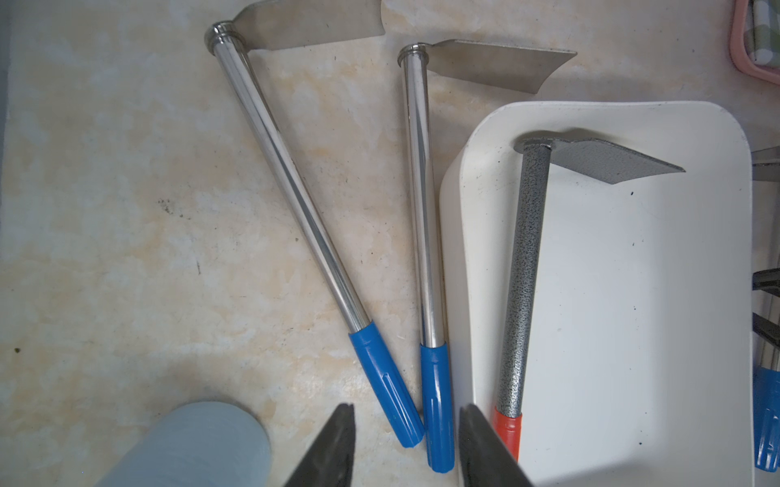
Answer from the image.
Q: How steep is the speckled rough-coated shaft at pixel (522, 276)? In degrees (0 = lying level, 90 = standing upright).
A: 4 degrees
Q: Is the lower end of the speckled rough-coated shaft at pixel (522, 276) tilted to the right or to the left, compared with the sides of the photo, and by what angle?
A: 7 degrees to the left
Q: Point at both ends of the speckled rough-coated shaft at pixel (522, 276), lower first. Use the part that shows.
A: (506, 416) and (538, 139)
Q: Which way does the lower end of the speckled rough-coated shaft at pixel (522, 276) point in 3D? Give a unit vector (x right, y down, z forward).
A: x=-0.08, y=0.99, z=0.06
